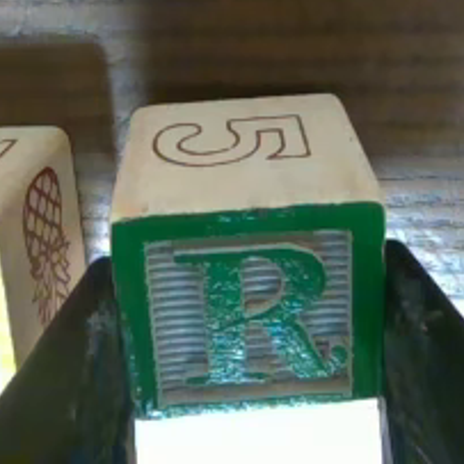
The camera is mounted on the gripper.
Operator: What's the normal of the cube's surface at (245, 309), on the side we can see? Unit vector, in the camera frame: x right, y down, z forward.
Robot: [0.05, 0.50, -0.87]
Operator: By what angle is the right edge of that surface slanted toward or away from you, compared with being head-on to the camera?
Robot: Away from me by 5°
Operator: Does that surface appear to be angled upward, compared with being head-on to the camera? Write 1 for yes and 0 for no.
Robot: 0
